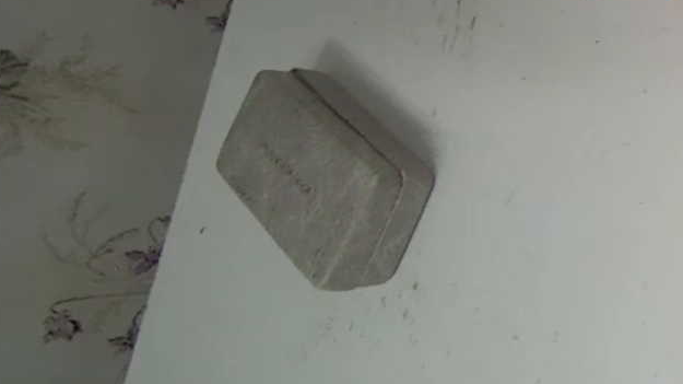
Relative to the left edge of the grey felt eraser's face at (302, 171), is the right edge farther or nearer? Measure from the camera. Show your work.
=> Normal (right, down, forward): x=-0.87, y=-0.13, z=-0.48
Result: Nearer.
